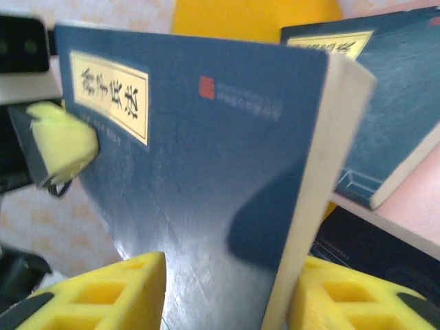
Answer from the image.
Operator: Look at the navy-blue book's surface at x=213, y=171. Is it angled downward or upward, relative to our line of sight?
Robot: Down.
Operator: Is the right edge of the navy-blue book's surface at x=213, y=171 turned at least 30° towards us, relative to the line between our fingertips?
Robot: Yep.
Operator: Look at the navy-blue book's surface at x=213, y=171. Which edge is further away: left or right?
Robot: Left.
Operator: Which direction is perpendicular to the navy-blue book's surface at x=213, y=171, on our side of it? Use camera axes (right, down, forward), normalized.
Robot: (-0.76, 0.18, -0.62)
